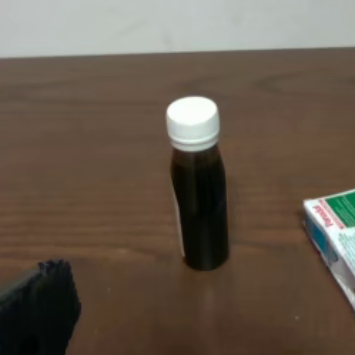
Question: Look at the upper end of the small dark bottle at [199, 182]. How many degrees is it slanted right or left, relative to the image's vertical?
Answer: 7° left

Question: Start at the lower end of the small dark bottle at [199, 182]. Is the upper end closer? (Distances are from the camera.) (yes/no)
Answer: Yes

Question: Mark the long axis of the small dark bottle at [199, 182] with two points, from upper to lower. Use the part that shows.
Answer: [189, 97] and [210, 269]

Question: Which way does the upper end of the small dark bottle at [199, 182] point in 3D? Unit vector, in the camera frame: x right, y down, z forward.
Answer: [-0.13, -0.83, -0.54]

